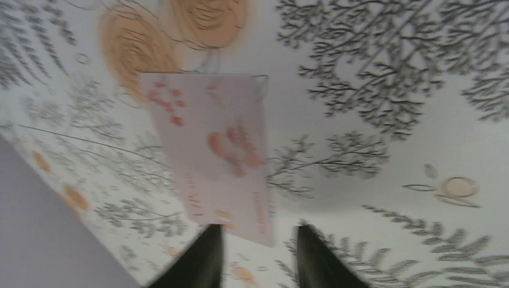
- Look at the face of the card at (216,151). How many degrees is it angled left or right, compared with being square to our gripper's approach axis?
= 25 degrees left
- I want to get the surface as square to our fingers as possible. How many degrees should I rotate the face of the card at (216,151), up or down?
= Turn it 9 degrees up
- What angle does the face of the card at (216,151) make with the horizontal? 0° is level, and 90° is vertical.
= 0 degrees
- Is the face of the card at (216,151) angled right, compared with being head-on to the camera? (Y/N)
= N
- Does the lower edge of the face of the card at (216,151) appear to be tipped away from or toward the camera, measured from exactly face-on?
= Away from the camera
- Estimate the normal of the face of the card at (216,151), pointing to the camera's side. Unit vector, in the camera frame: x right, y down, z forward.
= (-0.43, 0.52, -0.74)
